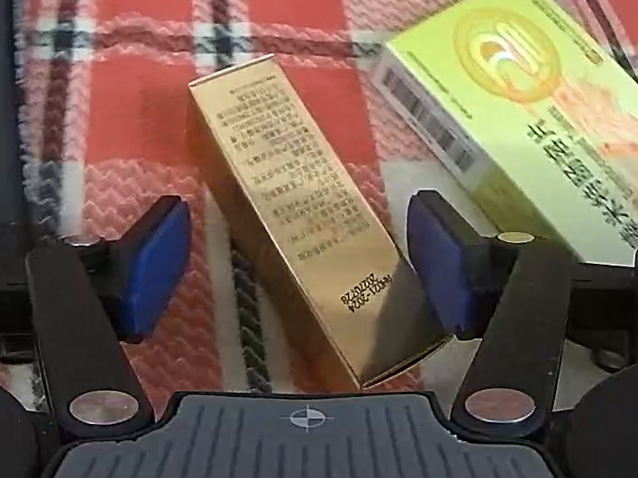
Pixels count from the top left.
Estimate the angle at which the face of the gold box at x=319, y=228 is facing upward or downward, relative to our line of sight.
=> upward by 25 degrees
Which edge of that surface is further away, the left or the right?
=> the right edge
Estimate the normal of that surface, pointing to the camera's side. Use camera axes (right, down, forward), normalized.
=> x=0.23, y=-0.40, z=-0.89
